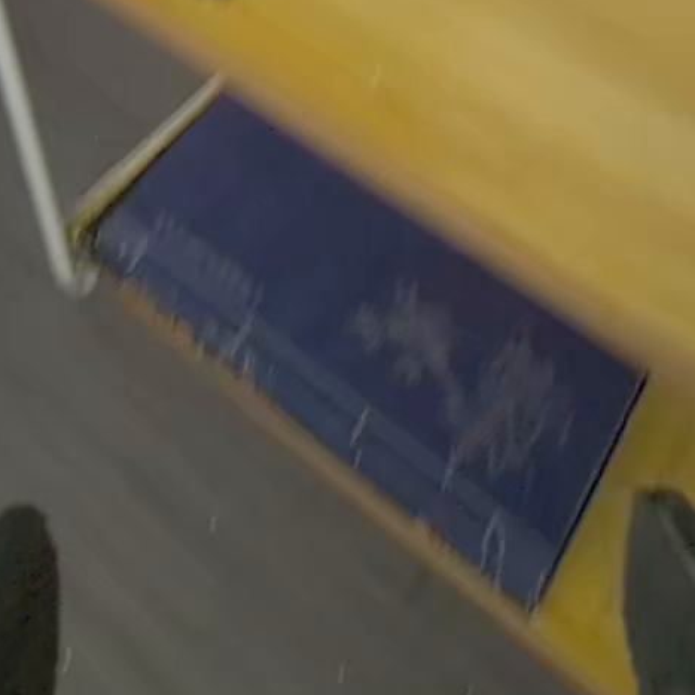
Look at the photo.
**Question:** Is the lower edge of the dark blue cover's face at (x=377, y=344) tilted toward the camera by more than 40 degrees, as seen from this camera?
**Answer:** No.

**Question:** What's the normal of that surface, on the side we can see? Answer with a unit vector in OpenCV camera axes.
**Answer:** [0.00, -0.37, -0.93]

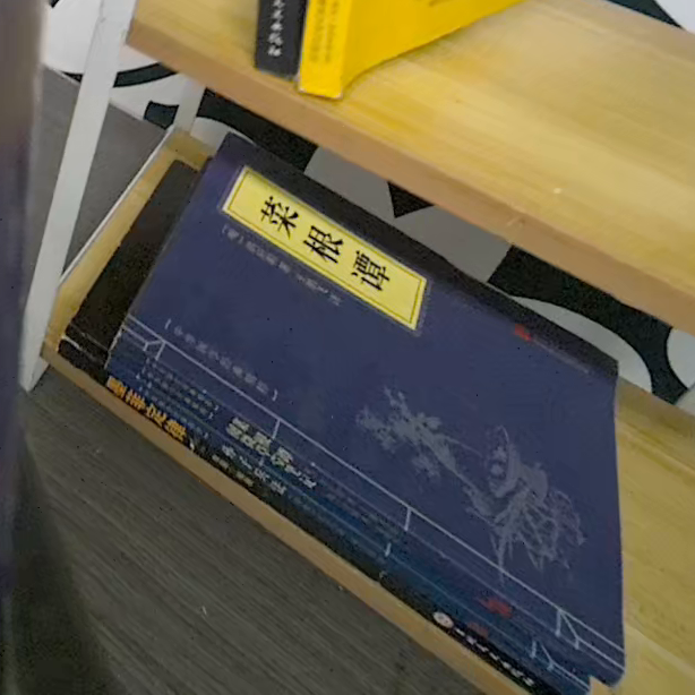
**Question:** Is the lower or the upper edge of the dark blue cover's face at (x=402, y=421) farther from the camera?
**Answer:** Upper.

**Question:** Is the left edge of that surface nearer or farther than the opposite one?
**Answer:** Nearer.

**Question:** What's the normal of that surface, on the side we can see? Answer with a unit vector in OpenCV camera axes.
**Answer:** [0.44, -0.51, -0.74]

